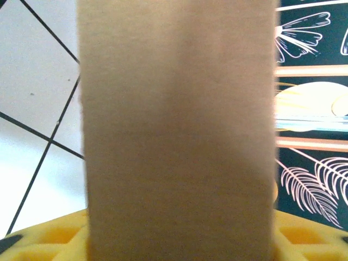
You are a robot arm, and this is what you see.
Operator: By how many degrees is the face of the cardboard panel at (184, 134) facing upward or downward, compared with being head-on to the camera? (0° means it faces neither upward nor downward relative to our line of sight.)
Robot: 5 deg down
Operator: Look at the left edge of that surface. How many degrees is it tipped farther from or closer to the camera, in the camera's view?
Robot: 2 deg closer
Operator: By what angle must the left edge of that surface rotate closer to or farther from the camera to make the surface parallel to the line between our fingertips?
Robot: 0 deg
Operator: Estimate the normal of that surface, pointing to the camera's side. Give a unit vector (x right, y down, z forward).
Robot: [-0.01, 0.07, -1.00]
